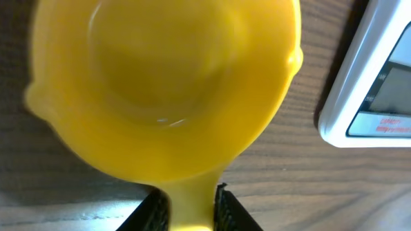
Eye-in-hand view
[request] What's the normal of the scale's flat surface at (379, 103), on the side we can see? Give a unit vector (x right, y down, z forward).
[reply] x=0.39, y=0.42, z=-0.82
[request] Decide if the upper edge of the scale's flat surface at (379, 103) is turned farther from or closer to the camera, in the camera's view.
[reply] closer to the camera
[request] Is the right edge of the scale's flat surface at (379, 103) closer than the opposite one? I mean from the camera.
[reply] no
